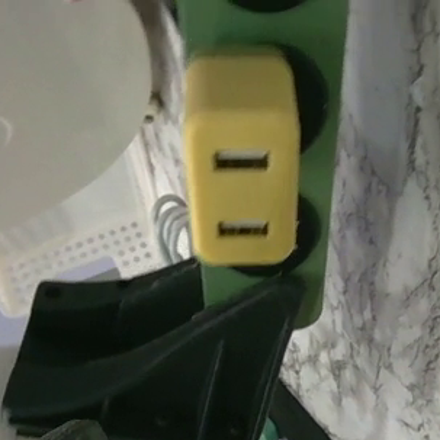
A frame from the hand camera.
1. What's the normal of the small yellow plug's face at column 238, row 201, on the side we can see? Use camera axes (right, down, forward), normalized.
[0.00, 0.52, -0.85]
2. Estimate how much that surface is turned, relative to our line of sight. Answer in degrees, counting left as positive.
-1
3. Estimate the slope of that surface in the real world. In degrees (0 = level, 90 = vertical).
64 degrees
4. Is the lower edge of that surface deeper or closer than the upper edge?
deeper
